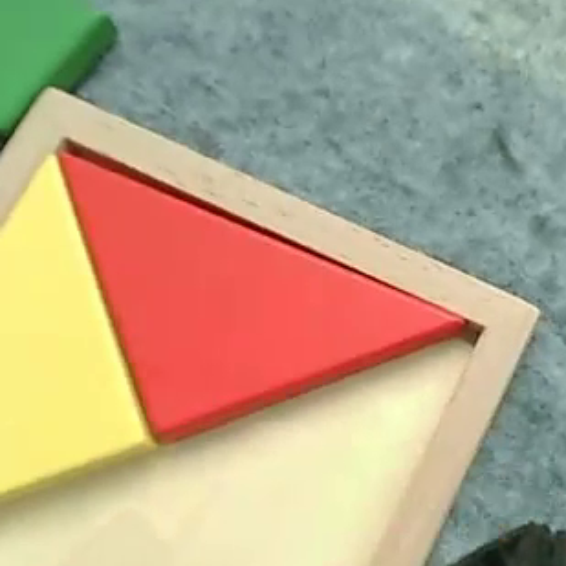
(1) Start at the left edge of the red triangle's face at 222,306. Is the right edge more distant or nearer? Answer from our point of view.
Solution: Nearer.
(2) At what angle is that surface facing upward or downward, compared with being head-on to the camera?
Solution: 17° up.
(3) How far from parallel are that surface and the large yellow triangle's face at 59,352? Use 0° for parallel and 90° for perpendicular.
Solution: 1°.
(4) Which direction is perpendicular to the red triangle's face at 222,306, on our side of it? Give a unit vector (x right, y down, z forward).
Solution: (-0.24, -0.30, -0.92)
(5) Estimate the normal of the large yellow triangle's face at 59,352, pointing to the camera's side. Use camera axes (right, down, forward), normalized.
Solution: (-0.25, -0.30, -0.92)
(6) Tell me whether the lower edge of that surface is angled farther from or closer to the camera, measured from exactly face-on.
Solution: Closer.
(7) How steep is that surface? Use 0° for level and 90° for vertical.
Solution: 1°.
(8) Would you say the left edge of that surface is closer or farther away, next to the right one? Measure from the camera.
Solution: Farther away.
